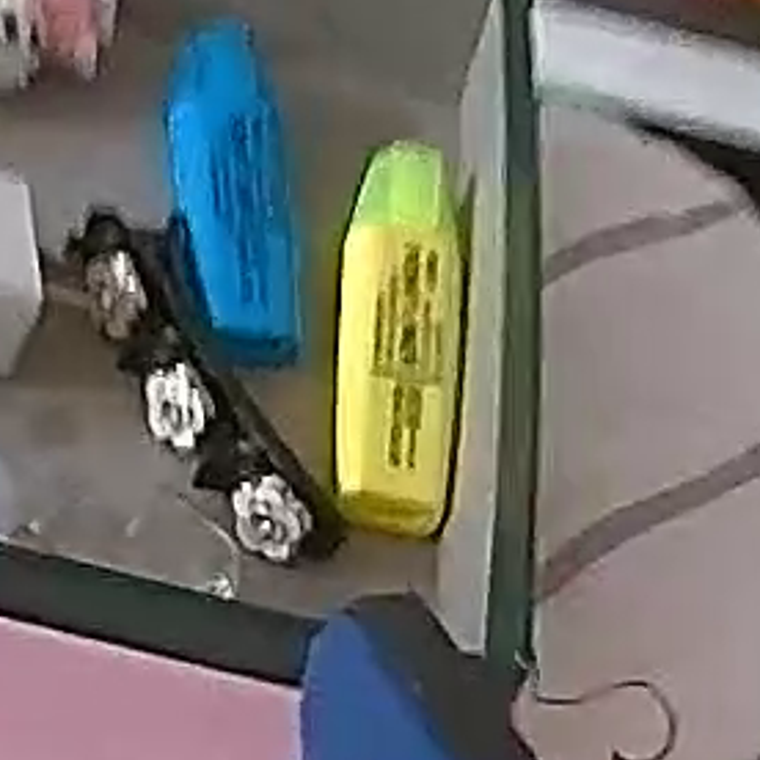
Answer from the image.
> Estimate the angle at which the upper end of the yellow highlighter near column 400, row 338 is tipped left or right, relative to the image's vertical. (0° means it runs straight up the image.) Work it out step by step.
Ends: upper column 407, row 141; lower column 387, row 535
Result: 3° right.
